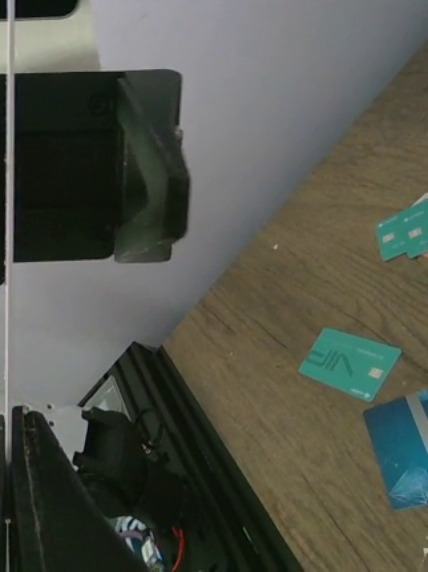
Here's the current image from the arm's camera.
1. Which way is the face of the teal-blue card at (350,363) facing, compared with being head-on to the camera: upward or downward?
Up
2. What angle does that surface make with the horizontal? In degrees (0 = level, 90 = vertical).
0 deg
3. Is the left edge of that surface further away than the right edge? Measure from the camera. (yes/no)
Yes
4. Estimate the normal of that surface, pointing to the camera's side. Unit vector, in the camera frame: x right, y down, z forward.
(-0.68, -0.51, -0.53)
